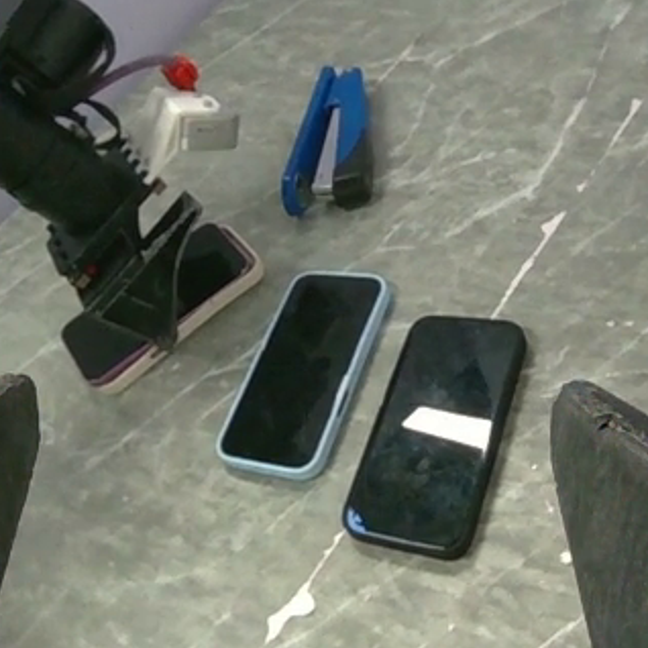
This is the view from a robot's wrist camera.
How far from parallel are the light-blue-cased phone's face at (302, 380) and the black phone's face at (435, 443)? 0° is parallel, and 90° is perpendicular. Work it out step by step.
Normal (right, down, forward): (-0.37, -0.57, -0.73)
Other normal: (-0.36, -0.58, -0.73)
Result: 0°
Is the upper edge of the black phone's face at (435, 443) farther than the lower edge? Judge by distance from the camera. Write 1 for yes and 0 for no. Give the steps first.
Normal (right, down, forward): (-0.36, -0.58, -0.73)
Result: 1
